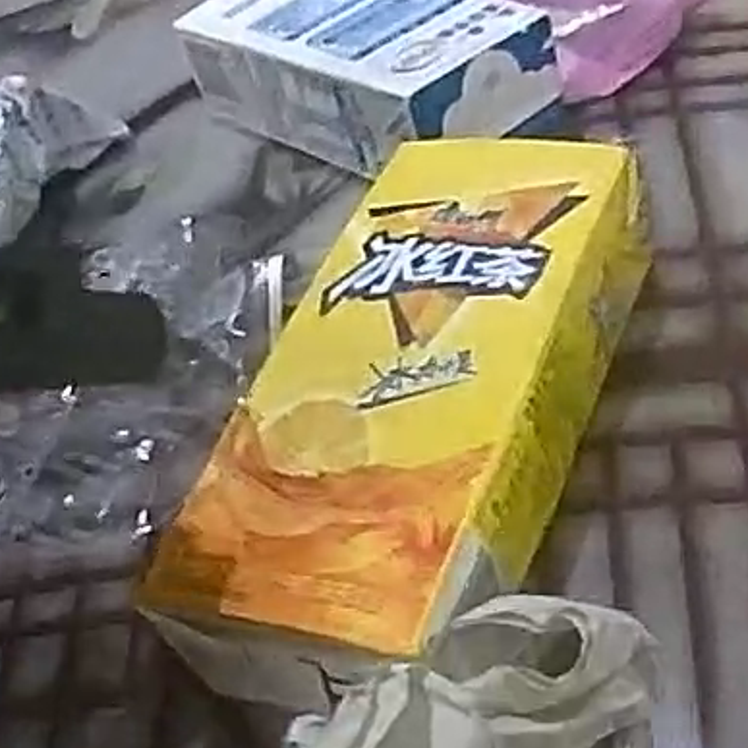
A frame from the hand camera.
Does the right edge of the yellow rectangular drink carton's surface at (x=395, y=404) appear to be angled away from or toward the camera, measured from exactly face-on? toward the camera
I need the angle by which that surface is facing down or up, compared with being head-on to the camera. 42 deg up
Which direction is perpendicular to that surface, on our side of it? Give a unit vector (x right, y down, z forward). (-0.29, -0.66, -0.70)
